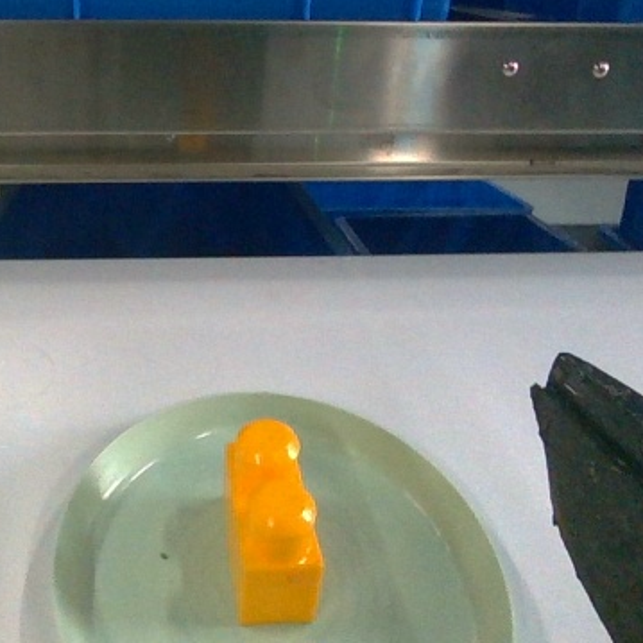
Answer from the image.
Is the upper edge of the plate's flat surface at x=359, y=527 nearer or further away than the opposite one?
further away
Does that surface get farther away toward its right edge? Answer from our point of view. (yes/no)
yes
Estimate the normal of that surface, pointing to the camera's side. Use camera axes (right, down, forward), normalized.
x=0.13, y=-0.78, z=-0.61
